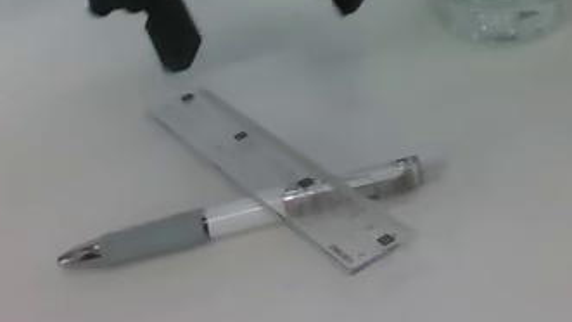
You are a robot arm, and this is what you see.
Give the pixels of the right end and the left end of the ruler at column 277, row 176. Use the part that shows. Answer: column 392, row 263 and column 165, row 93
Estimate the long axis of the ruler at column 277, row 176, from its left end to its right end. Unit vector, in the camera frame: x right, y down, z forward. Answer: (0.58, 0.41, -0.71)
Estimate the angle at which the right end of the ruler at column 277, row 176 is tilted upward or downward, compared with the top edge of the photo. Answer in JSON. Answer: {"direction": "down", "degrees": 37}
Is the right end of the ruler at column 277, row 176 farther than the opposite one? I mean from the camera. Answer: Nope
